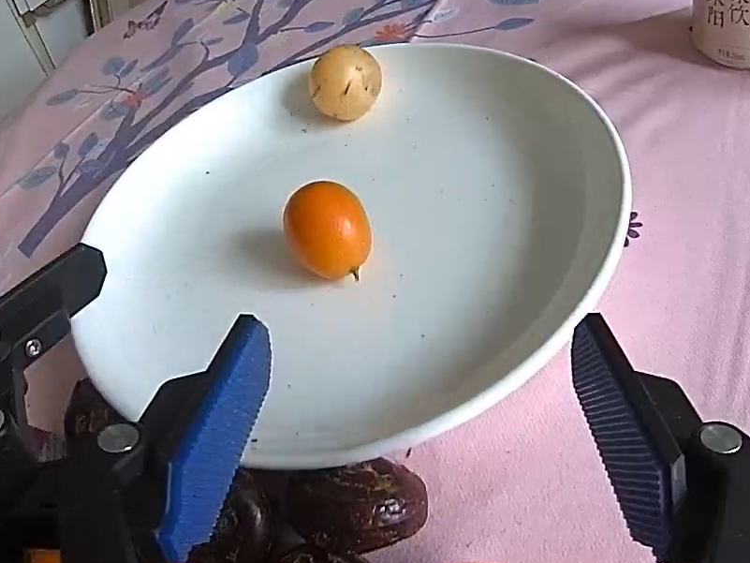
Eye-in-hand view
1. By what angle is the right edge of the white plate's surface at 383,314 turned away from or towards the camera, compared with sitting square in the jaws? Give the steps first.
Normal (right, down, forward): x=-0.24, y=-0.64, z=-0.73
Line between the fingertips: x=1.00, y=0.01, z=-0.08
Result: Towards by 11°.
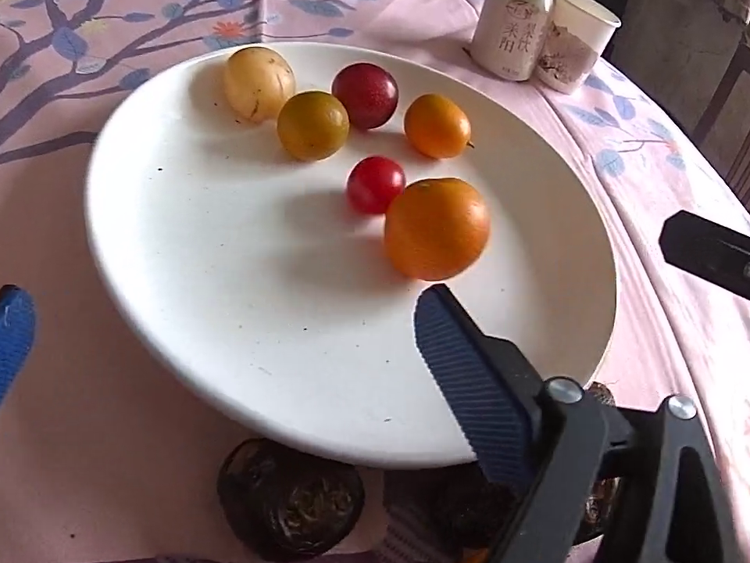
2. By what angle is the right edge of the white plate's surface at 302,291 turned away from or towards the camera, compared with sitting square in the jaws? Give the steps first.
Normal (right, down, forward): x=0.31, y=-0.60, z=-0.73
Line between the fingertips: x=0.95, y=-0.04, z=0.32
Result: Away by 4°.
